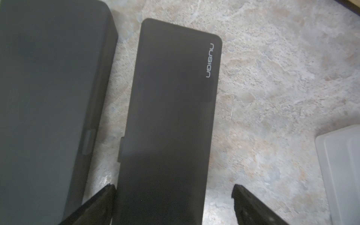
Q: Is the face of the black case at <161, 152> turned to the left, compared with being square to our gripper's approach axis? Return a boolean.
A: False
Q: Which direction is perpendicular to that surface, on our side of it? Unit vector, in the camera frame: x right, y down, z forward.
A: (0.21, -0.13, -0.97)
